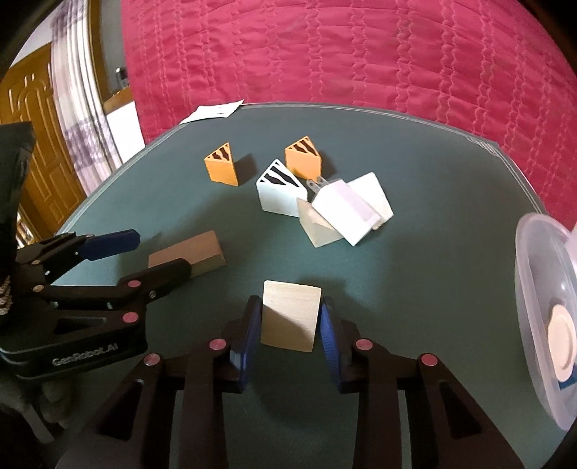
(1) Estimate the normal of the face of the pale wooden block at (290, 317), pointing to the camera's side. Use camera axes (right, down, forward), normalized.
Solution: [-0.15, 0.05, -0.99]
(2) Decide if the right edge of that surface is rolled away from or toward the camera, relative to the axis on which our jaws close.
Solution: toward the camera
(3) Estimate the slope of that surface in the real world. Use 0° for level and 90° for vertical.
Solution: 46°
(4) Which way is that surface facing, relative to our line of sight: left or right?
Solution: left
